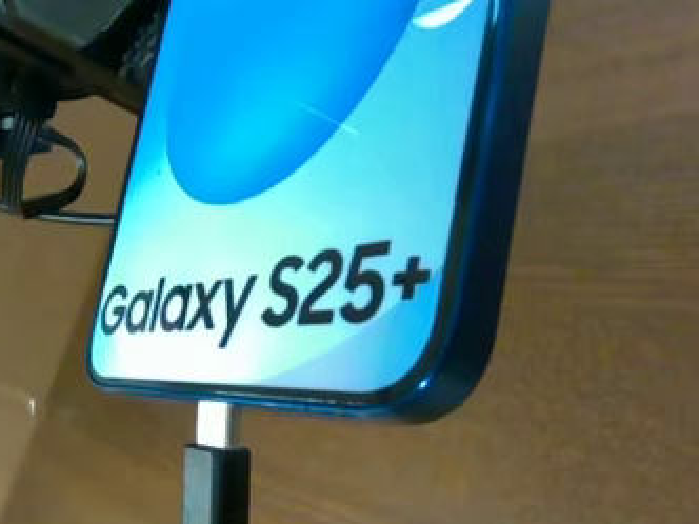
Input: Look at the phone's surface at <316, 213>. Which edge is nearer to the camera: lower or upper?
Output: lower
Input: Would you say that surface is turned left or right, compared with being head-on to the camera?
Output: left
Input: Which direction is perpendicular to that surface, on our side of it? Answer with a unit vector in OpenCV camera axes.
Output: x=-0.59, y=-0.34, z=-0.73
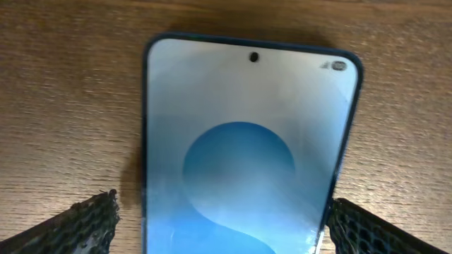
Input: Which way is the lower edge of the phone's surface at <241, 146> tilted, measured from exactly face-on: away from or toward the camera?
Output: away
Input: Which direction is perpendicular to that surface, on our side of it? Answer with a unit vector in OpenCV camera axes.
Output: x=-0.02, y=0.26, z=-0.96
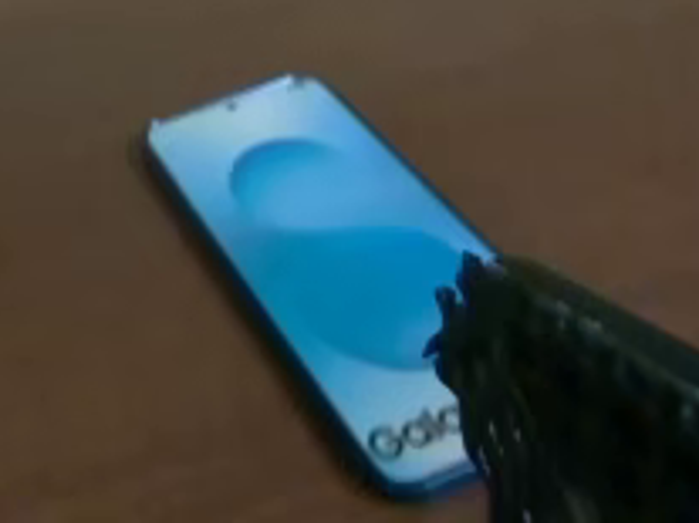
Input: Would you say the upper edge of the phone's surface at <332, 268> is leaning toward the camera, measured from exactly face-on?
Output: no
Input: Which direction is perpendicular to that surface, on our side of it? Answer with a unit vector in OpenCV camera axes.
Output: x=0.04, y=-0.69, z=-0.72
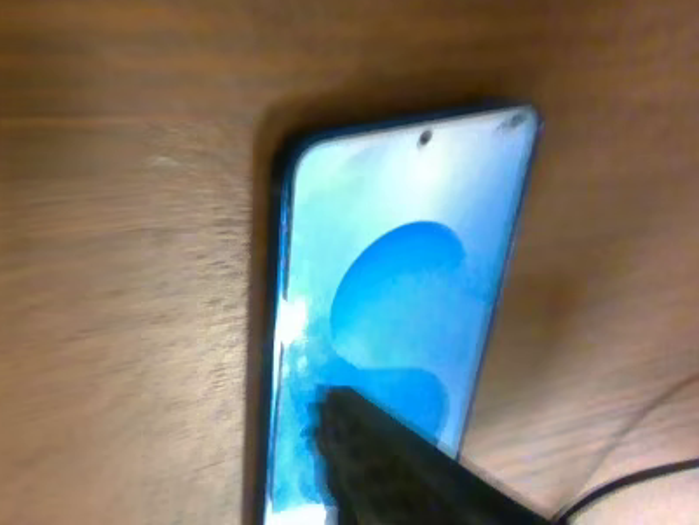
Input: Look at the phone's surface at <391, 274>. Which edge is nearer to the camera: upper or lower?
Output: upper
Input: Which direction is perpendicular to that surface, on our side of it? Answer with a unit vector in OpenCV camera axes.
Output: x=0.59, y=0.44, z=-0.68
